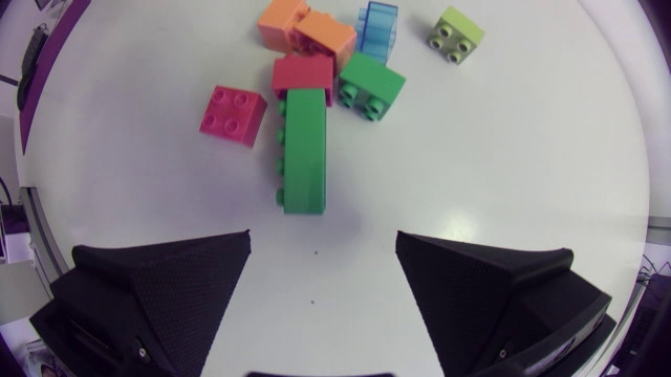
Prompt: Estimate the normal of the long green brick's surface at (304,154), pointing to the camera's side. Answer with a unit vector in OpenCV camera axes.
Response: [0.02, 0.00, -1.00]

